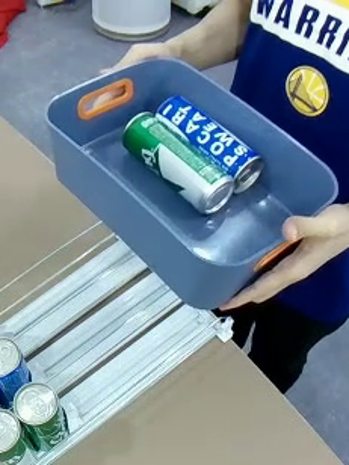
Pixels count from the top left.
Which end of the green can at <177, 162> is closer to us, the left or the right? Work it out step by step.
Ends: left <129, 122>; right <224, 203>
Axis, right to left (right, down, forward): x=-0.66, y=-0.65, z=0.39
Result: the right end
